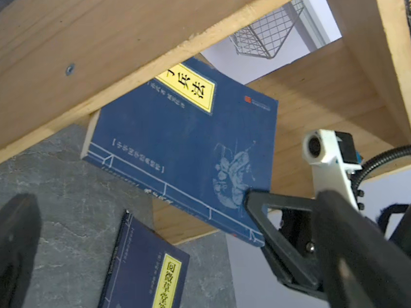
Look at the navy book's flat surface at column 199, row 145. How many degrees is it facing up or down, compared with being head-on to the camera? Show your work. Normal (right, down, forward): [0.59, -0.17, -0.79]
Result: up by 13°
